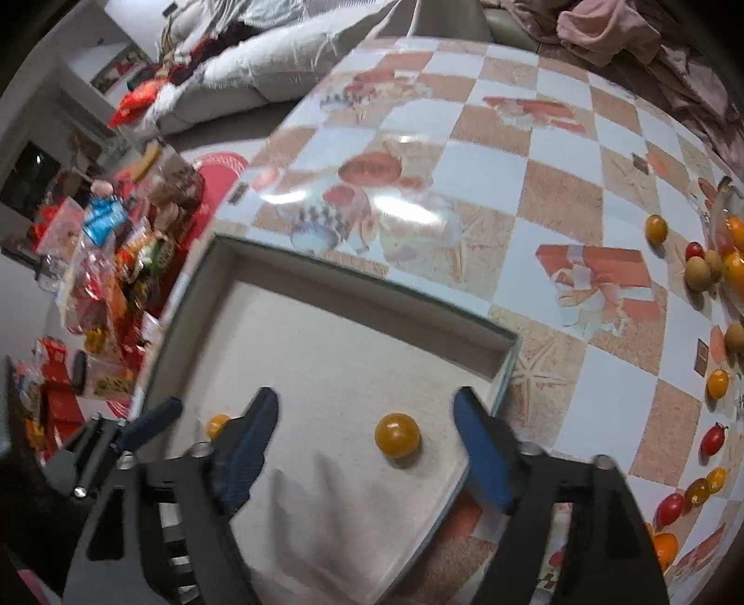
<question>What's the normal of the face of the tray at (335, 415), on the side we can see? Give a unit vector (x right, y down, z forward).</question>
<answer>x=-0.24, y=-0.33, z=-0.91</answer>
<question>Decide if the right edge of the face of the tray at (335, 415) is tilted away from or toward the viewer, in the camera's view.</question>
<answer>Toward the viewer.</answer>
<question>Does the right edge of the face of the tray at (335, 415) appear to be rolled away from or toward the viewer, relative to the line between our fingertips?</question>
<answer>Toward the viewer.</answer>
